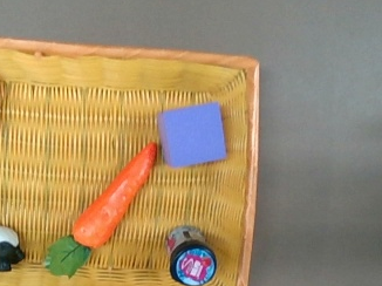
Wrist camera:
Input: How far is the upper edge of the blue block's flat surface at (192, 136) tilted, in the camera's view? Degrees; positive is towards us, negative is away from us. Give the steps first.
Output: Normal (right, down, forward): [0.16, 0.01, -0.99]
Result: 0
